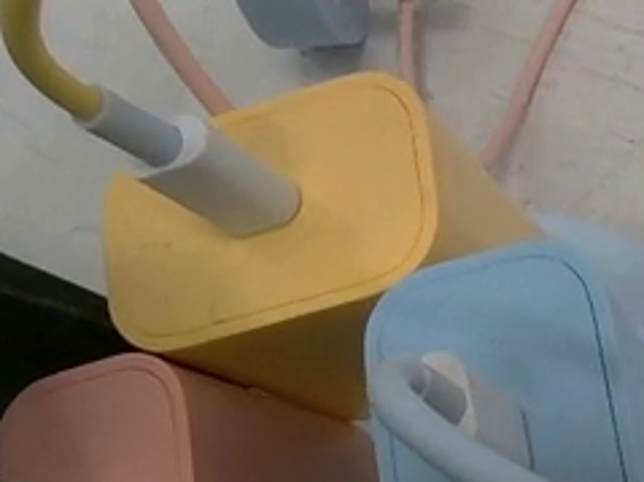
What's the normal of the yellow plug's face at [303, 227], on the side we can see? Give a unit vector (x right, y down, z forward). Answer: x=-0.48, y=-0.35, z=-0.80
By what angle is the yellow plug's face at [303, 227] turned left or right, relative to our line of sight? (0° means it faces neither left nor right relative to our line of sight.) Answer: 32° left.
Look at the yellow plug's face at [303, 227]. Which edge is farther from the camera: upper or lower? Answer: The upper edge.
